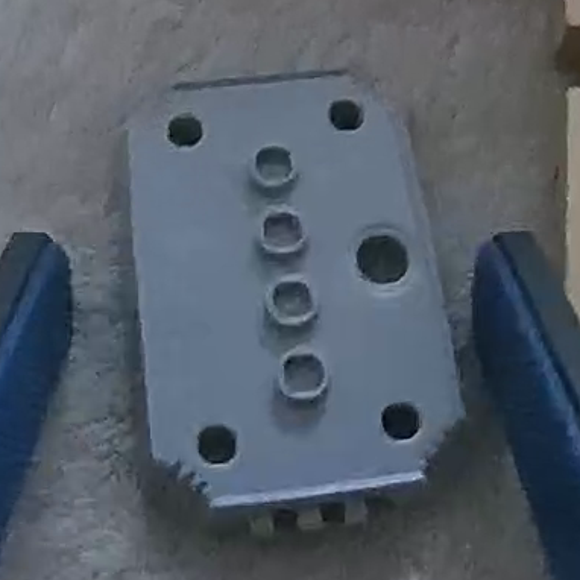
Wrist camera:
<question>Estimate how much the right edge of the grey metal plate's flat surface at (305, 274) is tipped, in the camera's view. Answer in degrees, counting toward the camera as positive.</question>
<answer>-3</answer>
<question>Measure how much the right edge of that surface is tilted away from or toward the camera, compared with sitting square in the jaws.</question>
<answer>0 degrees.</answer>
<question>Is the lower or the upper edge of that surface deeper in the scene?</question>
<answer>Upper.</answer>
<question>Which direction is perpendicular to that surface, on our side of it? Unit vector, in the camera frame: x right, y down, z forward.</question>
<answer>(0.03, -0.37, -0.93)</answer>
